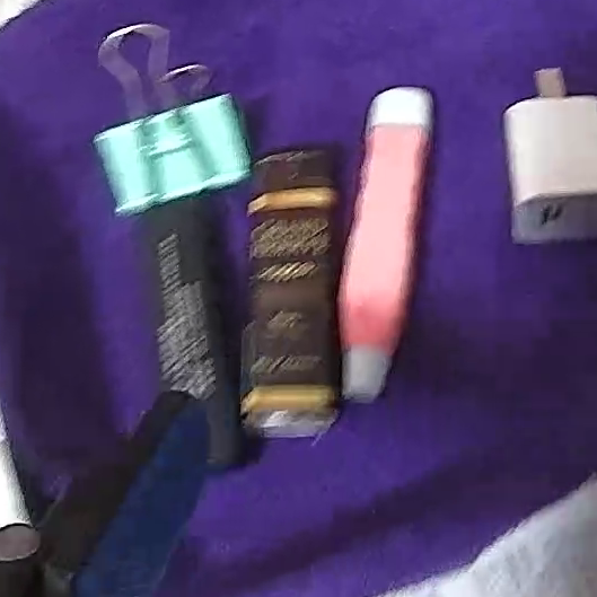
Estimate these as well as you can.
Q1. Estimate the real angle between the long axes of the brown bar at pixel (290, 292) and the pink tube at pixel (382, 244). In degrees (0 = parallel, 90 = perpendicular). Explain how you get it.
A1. Ends: lower (290, 437); upper (294, 147)
Axis, upper to lower (right, down, forward): (-0.01, 0.94, -0.34)
Other ends: upper (408, 87); lower (357, 402)
Other axis, lower to upper: (0.19, -0.94, 0.27)
Result: 11°

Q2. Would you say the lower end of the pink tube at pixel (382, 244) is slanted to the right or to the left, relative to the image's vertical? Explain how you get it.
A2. Ends: lower (357, 402); upper (408, 87)
Result: left

